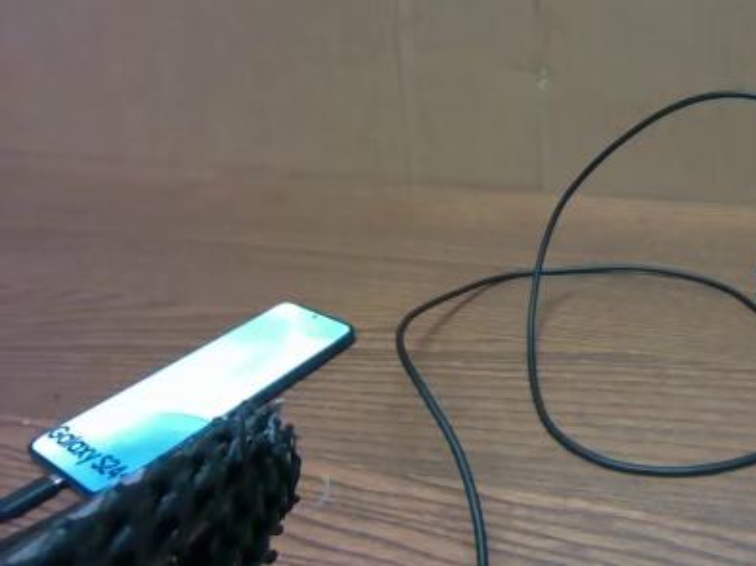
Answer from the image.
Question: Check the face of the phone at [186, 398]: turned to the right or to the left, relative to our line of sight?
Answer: Left.

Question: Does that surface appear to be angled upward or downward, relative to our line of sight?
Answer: Up.

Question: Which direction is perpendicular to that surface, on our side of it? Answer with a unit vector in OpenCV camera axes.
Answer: [-0.17, -0.85, -0.49]

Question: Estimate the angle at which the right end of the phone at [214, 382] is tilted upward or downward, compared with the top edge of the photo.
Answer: 29° up.

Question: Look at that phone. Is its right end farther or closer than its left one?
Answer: Farther.

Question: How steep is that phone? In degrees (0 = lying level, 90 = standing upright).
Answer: 0°.

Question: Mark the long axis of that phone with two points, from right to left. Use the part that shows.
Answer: [342, 311] and [47, 475]

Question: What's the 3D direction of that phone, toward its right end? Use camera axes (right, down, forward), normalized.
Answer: [0.76, -0.43, 0.48]

